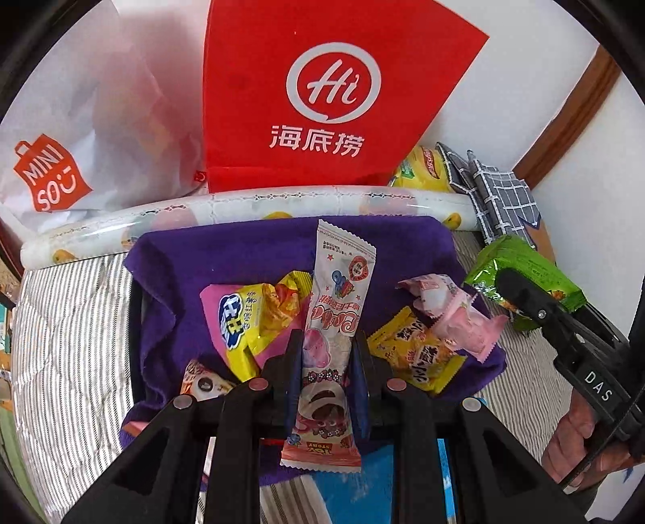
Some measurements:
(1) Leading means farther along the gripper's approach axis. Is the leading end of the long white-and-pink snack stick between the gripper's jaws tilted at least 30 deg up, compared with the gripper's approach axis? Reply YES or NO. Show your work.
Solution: Ends: upper (347,221); lower (312,470)
Axis, lower to upper (right, down, forward): (0.14, -0.91, 0.39)
Fingers: (0.01, -0.22, 0.98)
Result: YES
